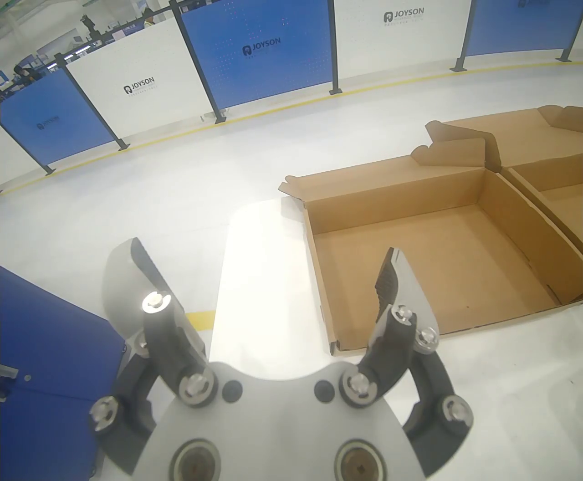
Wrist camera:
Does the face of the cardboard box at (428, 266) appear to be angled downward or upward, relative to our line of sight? Up.
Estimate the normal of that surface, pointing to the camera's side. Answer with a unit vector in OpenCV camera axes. (-0.17, -0.63, -0.76)
